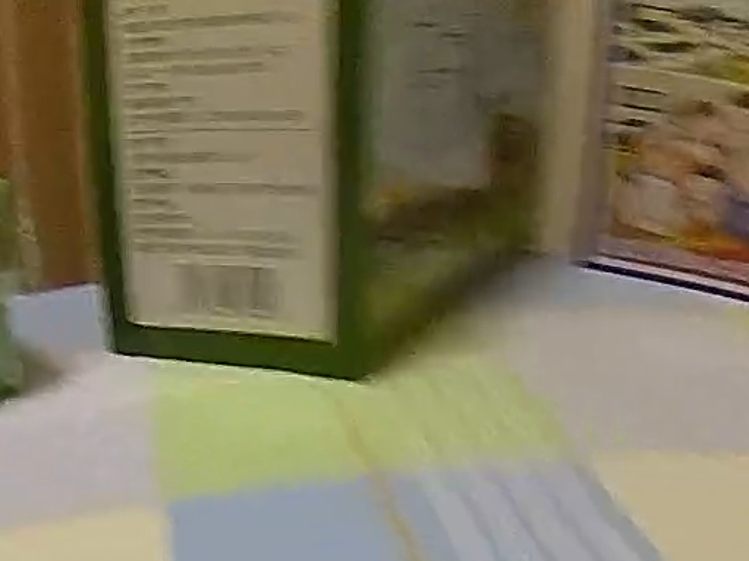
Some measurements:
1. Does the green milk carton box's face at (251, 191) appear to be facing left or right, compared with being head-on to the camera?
left
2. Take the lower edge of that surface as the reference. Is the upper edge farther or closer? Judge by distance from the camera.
closer
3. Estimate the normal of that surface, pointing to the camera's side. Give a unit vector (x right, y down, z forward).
(-0.37, 0.24, -0.90)
